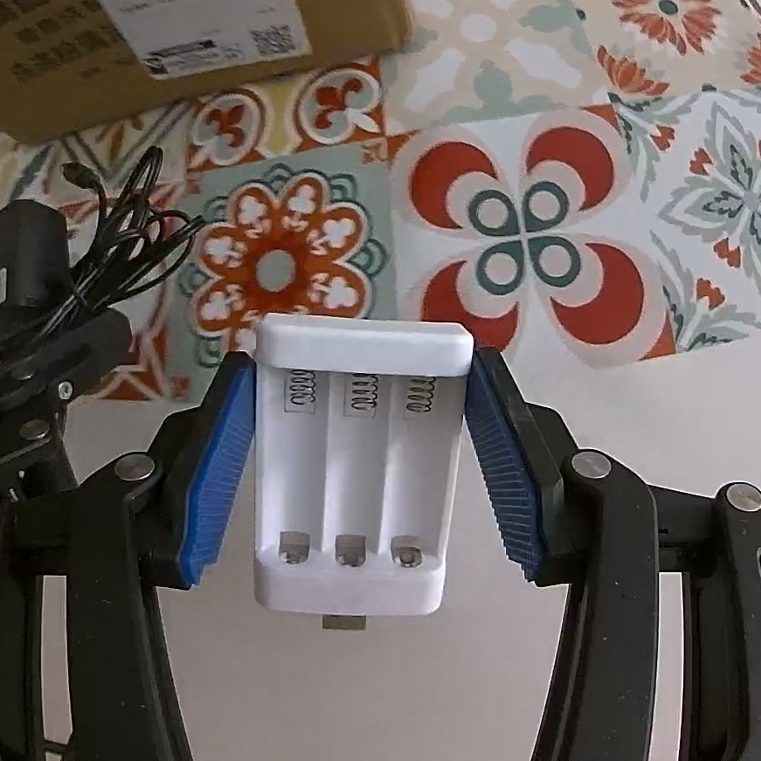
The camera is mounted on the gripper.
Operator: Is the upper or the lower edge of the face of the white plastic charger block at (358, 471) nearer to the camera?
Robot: upper
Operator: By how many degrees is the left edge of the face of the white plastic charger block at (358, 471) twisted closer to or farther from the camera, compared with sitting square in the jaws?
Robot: 5 deg farther
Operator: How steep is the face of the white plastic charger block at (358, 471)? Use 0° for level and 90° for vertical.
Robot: 21 deg
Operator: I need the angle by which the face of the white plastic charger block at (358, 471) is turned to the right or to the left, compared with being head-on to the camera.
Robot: 5 deg left
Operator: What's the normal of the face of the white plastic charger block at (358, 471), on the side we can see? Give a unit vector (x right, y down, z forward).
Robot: (-0.05, 0.21, -0.98)
